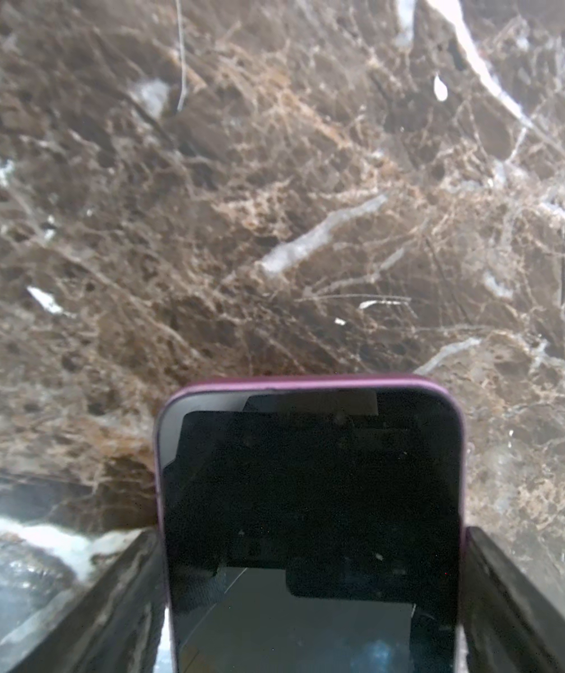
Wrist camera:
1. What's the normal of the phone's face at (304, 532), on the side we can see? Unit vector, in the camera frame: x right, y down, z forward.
[-0.07, 0.05, -1.00]
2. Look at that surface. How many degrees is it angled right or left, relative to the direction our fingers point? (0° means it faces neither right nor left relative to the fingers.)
0 degrees
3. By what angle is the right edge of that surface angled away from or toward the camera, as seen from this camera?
0 degrees
